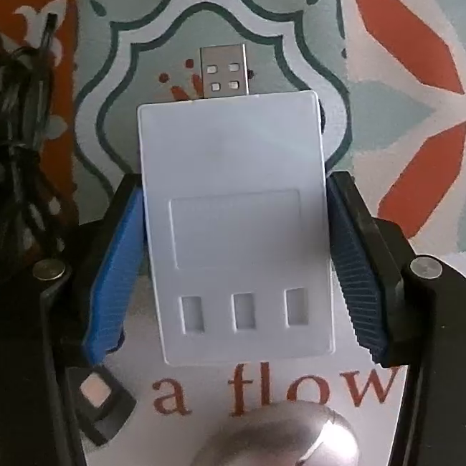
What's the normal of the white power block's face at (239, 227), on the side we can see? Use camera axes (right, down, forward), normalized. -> (-0.06, 0.17, -0.98)
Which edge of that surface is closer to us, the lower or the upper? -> the upper edge
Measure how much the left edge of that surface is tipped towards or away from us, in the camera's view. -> 2° away from us
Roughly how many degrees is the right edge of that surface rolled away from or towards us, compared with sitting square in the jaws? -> 3° towards us
